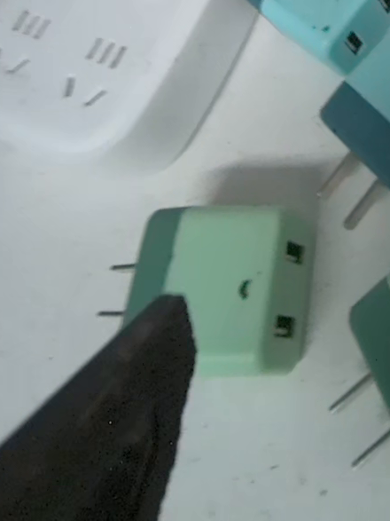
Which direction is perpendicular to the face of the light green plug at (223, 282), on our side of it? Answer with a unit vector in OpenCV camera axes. x=-0.52, y=-0.15, z=-0.84
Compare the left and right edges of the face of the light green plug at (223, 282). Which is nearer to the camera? right
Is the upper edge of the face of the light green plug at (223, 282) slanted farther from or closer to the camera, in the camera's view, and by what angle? farther by 8°
